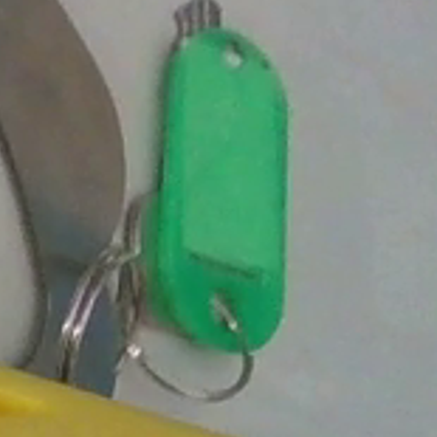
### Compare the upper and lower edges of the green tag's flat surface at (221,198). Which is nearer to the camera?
lower

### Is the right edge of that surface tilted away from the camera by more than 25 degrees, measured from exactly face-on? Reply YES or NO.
YES

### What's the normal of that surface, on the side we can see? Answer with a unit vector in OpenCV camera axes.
(0.70, -0.11, -0.70)

